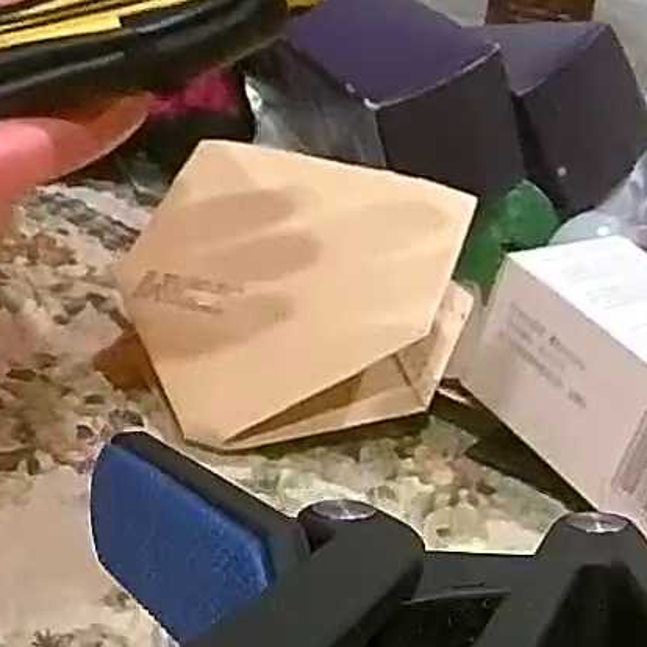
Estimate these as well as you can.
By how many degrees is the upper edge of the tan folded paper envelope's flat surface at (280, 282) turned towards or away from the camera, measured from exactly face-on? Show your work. Normal (right, down, forward): [-0.11, -0.68, -0.73]
Result: Away from the camera by 45 deg
